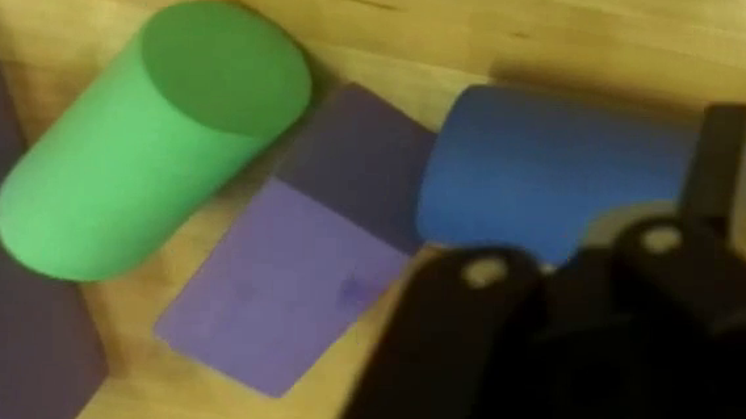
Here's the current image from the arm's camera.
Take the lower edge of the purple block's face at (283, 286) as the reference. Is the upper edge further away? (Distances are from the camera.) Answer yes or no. No.
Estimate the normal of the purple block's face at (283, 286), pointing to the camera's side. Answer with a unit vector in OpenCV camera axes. x=-0.40, y=0.63, z=-0.66
